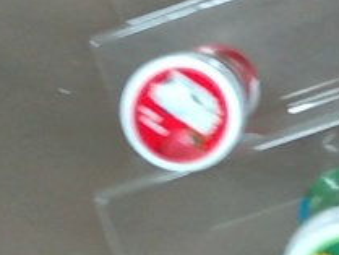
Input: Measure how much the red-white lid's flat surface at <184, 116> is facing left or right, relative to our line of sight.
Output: 13 degrees left
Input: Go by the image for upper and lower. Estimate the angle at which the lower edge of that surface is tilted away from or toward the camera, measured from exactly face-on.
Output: 12 degrees away from the camera
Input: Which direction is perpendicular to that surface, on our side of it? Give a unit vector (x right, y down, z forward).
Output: (-0.24, 0.21, -0.95)
